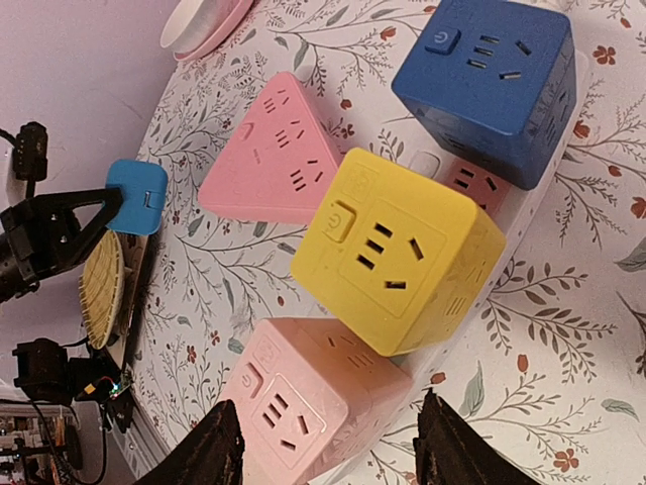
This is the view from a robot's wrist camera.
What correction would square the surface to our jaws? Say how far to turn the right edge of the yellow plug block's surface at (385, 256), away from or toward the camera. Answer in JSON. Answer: {"turn": "away", "degrees": 37}
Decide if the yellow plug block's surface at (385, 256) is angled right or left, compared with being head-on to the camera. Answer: left
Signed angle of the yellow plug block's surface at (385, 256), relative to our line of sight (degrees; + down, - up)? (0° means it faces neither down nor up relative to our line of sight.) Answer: -8
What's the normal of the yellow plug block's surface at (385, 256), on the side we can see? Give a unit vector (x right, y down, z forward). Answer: [-0.62, -0.15, -0.77]
